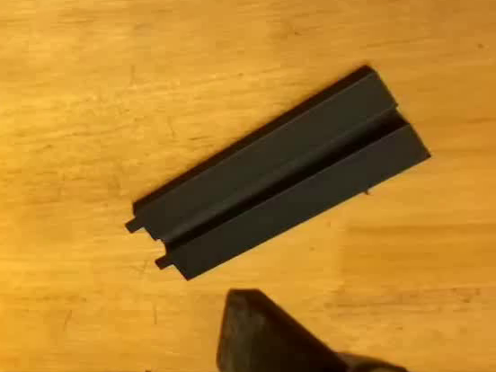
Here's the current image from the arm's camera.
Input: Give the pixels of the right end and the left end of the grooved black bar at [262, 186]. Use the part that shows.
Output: [401, 105] and [145, 254]
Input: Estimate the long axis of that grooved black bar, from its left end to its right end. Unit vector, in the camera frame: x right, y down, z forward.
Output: (0.83, -0.54, -0.13)
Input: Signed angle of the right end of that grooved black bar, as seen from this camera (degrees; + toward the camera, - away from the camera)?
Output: 7
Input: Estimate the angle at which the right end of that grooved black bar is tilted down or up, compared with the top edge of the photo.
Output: 30 deg up
